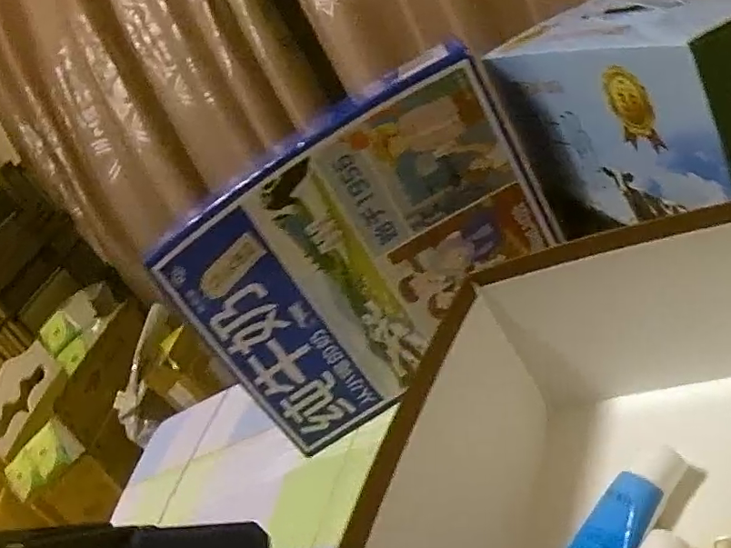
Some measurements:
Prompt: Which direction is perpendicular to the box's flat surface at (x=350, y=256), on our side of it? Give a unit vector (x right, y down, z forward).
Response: x=-0.02, y=0.40, z=-0.91

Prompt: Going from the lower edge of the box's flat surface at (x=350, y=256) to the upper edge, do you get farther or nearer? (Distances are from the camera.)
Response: nearer

